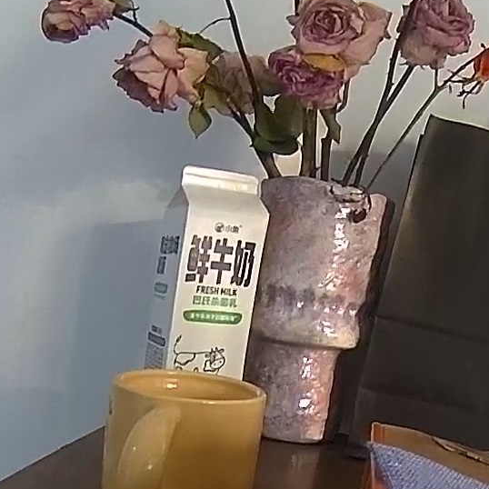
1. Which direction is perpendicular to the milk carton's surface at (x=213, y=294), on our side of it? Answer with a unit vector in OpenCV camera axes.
(0.38, 0.01, -0.92)
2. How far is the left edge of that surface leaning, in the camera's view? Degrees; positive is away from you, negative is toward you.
-20
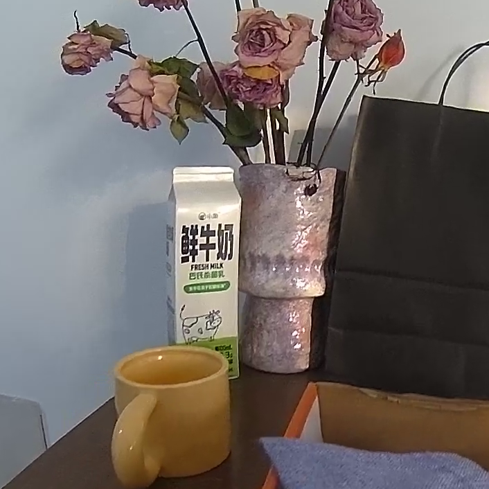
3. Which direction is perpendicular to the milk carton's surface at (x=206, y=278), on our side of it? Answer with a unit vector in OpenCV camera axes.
(0.29, 0.09, -0.95)
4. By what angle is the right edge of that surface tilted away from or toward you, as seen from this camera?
13° away
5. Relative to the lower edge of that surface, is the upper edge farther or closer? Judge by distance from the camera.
closer
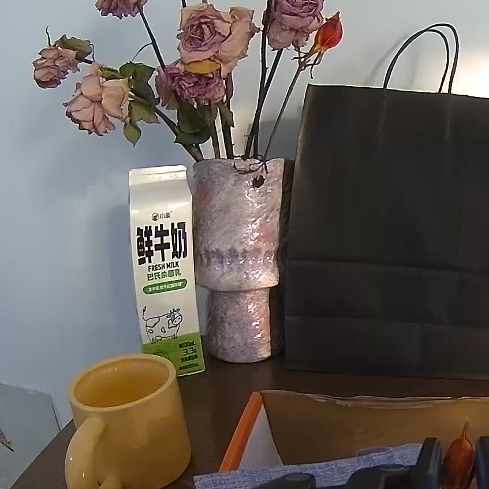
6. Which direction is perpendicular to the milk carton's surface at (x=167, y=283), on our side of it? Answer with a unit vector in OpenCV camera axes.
(0.32, 0.11, -0.94)
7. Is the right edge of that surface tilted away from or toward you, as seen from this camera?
away
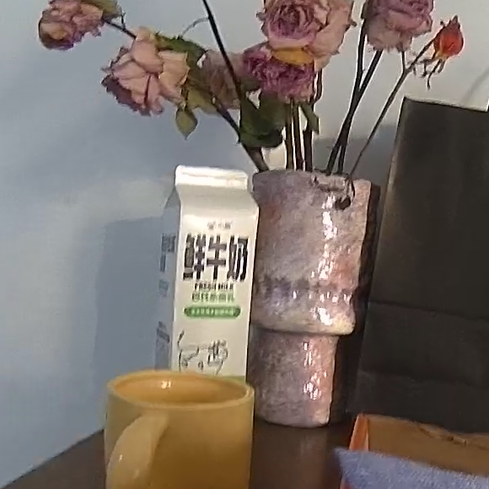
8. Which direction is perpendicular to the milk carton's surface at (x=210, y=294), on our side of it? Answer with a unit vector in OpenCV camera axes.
(0.34, 0.01, -0.94)
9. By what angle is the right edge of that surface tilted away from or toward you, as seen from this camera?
17° away
